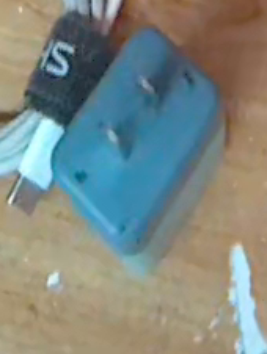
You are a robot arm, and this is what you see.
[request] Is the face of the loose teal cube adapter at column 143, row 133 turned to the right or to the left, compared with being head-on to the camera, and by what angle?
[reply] Left by 6°
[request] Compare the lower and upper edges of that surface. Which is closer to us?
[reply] Lower
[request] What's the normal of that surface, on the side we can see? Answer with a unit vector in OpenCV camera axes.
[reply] x=-0.11, y=-0.19, z=-0.98
